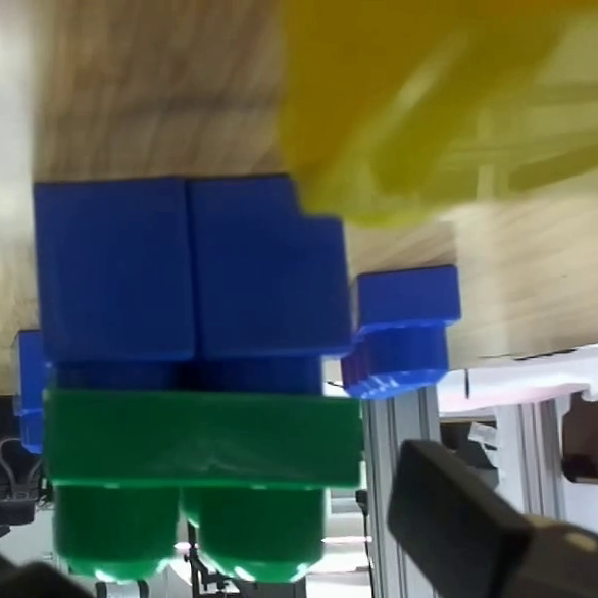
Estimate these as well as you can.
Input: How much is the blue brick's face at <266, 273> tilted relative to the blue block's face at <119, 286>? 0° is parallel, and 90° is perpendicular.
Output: 2 deg
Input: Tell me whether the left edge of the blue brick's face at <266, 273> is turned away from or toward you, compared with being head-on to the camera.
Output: Toward
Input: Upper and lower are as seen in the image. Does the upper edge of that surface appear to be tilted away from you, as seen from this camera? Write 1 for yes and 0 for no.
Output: 1
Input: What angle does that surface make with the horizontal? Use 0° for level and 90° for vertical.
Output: 89 deg
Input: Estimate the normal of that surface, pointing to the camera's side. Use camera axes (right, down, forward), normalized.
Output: (0.21, -0.20, -0.96)
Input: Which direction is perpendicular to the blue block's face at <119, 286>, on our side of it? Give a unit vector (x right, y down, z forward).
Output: (0.24, -0.18, -0.96)
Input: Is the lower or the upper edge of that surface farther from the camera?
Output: Upper
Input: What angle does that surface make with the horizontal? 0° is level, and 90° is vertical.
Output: 90 deg
